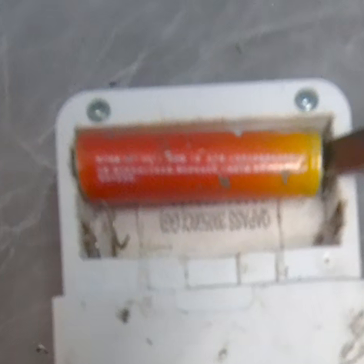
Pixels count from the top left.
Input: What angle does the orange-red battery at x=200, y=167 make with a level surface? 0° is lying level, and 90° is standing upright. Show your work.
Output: Ends: left x=74, y=166; right x=322, y=168
Axis, right to left (right, down, forward): (-1.00, 0.02, 0.09)
Up: (-0.38, -0.29, -0.88)
Result: 18°
